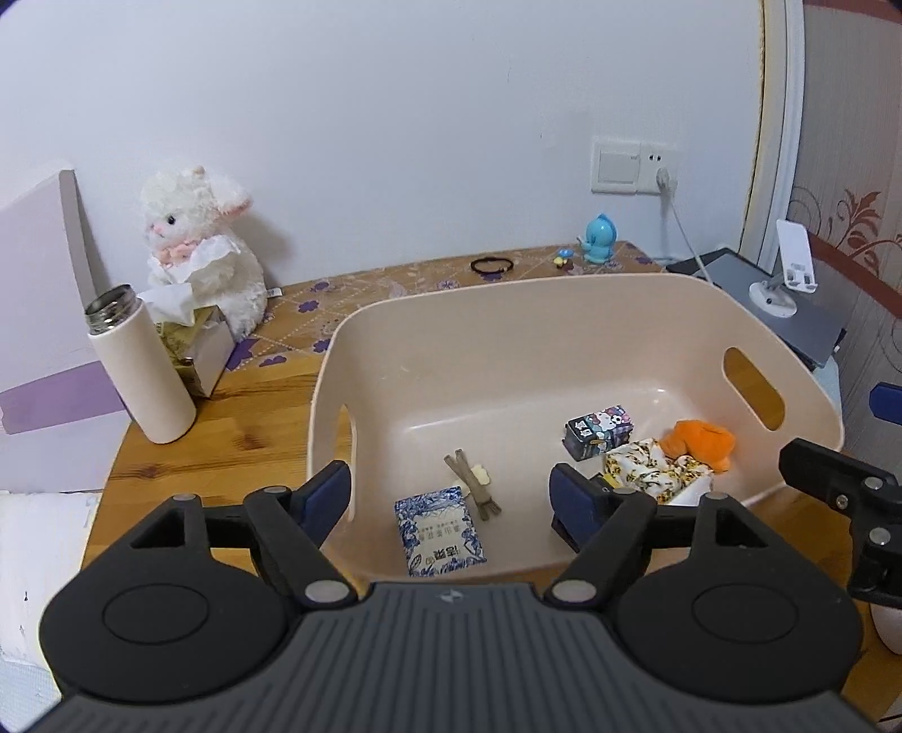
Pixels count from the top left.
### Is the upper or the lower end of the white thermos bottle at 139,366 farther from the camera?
Lower

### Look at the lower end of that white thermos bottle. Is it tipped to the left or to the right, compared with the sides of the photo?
Right

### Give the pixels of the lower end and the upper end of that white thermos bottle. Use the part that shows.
179,437 and 105,292

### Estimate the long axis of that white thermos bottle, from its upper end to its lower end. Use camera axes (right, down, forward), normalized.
[0.05, 0.79, 0.62]

